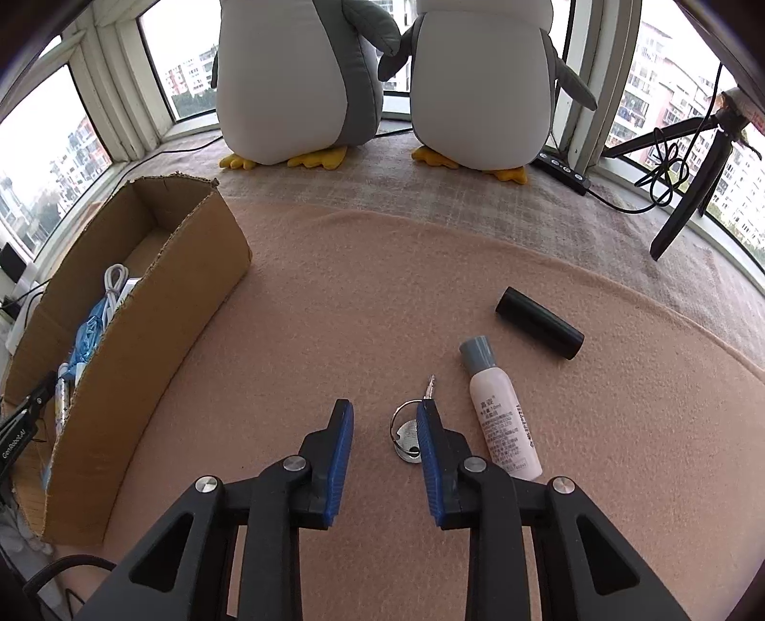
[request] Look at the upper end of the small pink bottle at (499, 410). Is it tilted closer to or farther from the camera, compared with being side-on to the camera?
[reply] farther from the camera
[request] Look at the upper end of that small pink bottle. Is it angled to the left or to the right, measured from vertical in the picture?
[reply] to the left
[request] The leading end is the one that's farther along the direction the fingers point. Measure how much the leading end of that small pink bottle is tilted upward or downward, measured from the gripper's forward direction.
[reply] 42 deg upward
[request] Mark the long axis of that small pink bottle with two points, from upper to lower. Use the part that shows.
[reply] (470, 339) and (524, 483)
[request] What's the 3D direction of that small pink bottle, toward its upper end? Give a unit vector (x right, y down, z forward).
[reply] x=-0.22, y=-0.77, z=0.60
